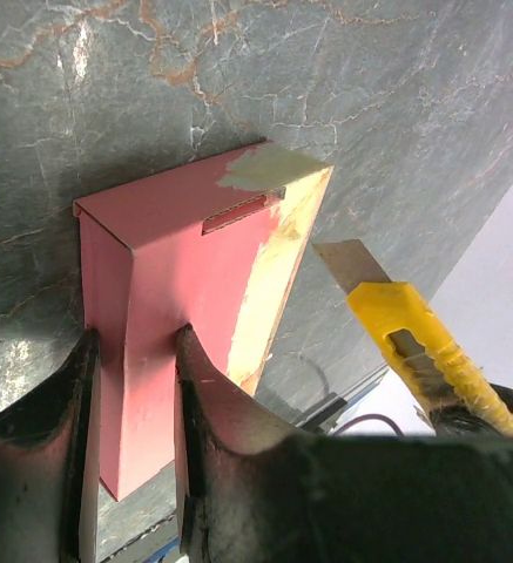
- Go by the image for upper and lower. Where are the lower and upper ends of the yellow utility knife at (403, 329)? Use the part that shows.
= (498, 441) and (325, 236)
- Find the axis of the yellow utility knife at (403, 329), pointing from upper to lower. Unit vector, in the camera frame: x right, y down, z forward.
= [0.59, 0.79, -0.14]
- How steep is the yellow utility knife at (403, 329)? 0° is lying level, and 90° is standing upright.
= 67 deg
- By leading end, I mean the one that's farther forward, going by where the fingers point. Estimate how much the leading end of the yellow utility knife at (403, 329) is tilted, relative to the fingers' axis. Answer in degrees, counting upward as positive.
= 21
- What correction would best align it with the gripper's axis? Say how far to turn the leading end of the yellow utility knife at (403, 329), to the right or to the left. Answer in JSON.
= {"turn": "right", "degrees": 34}
